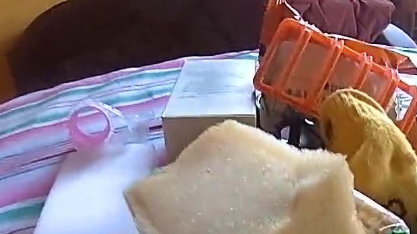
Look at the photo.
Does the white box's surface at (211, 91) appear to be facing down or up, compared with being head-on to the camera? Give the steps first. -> Normal (right, down, forward): [-0.05, -0.89, -0.45]
Result: Up
